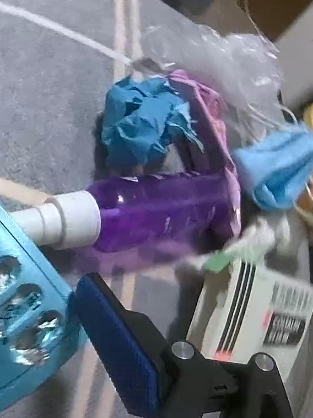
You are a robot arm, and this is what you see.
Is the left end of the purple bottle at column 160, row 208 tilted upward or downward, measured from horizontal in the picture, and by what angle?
down by 9°
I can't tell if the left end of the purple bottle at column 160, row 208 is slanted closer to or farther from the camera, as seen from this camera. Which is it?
closer
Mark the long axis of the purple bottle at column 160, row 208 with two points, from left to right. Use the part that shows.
column 90, row 218 and column 229, row 196
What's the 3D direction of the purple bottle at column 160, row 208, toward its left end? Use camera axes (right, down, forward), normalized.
(-0.74, 0.10, -0.66)
